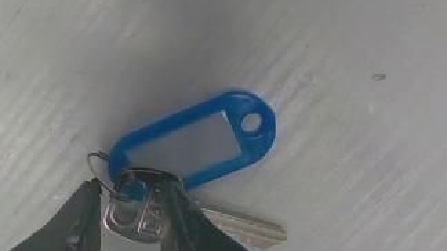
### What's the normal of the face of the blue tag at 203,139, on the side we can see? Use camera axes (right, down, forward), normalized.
[0.09, 0.25, -0.96]

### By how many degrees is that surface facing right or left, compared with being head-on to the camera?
4° right

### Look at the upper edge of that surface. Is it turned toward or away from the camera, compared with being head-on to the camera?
toward the camera

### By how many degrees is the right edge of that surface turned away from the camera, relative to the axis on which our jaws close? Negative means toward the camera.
-3

